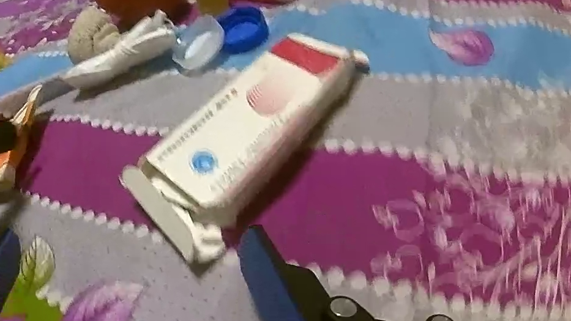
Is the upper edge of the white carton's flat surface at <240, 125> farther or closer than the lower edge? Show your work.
Normal (right, down, forward): [-0.10, -0.63, -0.77]
Result: Farther.
